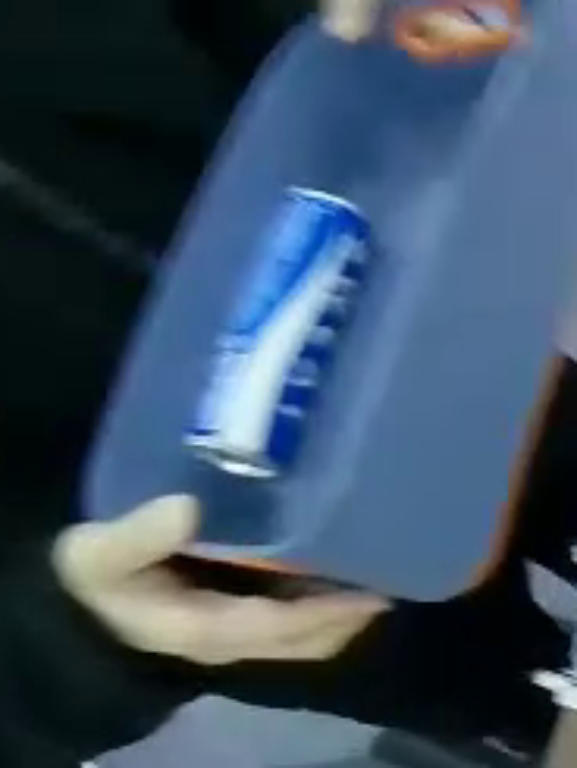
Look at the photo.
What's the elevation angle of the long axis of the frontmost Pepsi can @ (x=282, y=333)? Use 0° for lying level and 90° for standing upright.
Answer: 3 degrees
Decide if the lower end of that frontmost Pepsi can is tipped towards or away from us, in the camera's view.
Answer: towards
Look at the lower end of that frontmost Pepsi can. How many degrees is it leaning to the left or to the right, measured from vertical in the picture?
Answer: left by 19 degrees
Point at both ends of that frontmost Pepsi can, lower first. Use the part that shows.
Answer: (x=238, y=473) and (x=334, y=196)
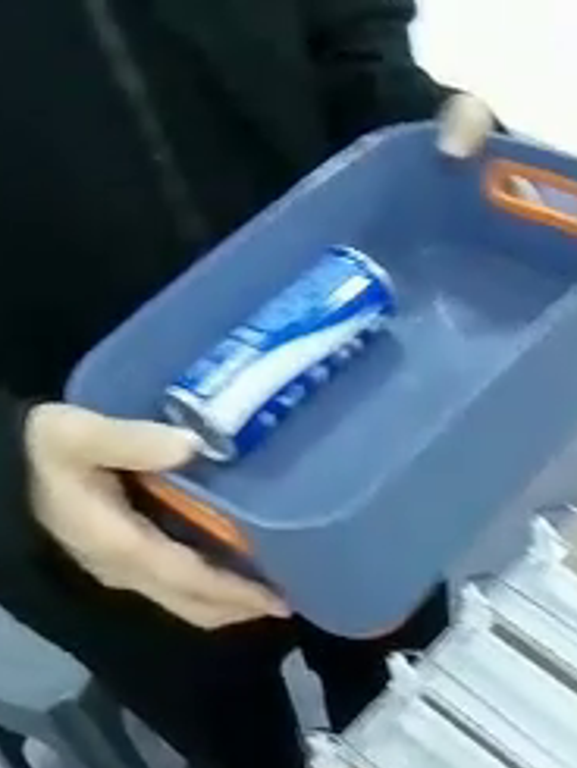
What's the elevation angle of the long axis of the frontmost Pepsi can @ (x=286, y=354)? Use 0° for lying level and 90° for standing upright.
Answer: 3 degrees
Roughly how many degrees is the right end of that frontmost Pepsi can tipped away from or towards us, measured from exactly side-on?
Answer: away by 22 degrees
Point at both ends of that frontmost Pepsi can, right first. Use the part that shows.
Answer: (x=382, y=270) and (x=192, y=441)
